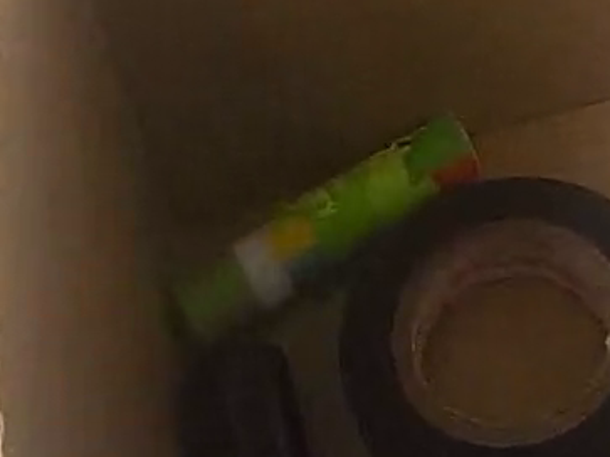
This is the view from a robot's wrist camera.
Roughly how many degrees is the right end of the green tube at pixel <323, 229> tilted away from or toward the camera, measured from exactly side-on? away by 8 deg
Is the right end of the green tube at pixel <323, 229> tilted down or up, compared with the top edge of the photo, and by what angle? up by 35 deg
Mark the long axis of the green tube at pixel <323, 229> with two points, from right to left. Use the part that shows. <469, 133> and <183, 333>
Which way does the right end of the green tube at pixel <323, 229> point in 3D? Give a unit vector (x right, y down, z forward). [0.84, -0.53, 0.13]
